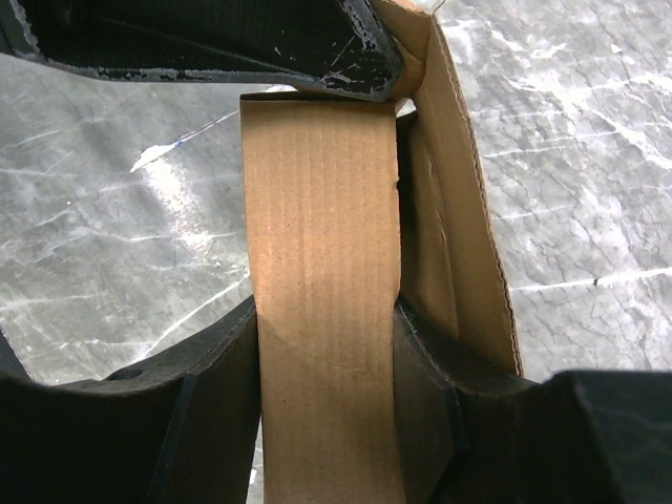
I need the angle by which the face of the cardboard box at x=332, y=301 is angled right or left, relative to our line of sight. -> 3 degrees right
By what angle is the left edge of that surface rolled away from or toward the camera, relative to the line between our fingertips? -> 6 degrees toward the camera
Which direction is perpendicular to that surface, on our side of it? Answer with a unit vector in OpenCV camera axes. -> x=0.07, y=0.01, z=-1.00
